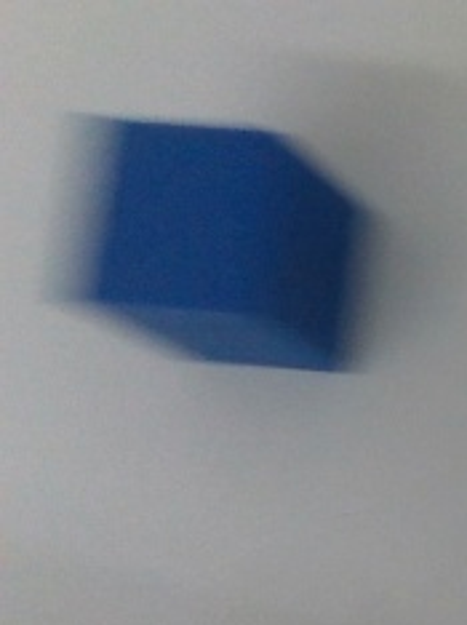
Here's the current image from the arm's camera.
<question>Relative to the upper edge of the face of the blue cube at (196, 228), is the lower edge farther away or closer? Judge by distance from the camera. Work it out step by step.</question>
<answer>Normal (right, down, forward): (-0.37, -0.26, -0.89)
Result: closer</answer>
